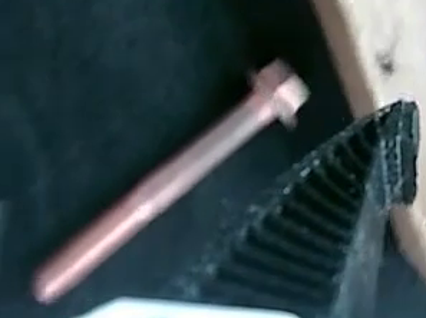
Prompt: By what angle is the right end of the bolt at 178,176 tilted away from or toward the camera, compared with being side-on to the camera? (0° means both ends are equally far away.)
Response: 7° toward the camera.

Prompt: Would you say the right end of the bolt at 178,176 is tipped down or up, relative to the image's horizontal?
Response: Up.

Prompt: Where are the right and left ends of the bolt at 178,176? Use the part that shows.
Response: 299,78 and 33,294

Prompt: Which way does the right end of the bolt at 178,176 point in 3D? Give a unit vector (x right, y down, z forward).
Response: x=0.76, y=-0.64, z=-0.07

